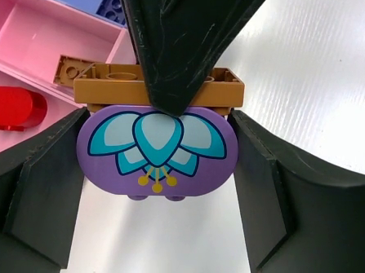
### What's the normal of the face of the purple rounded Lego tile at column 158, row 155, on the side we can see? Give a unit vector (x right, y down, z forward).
(0.05, 0.38, -0.92)

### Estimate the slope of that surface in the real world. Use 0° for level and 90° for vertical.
26°

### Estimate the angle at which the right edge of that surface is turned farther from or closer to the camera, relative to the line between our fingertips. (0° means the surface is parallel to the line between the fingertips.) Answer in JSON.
{"direction": "farther", "degrees": 1}

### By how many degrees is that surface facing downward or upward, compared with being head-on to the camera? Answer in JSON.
{"direction": "down", "degrees": 26}

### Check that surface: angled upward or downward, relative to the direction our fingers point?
up

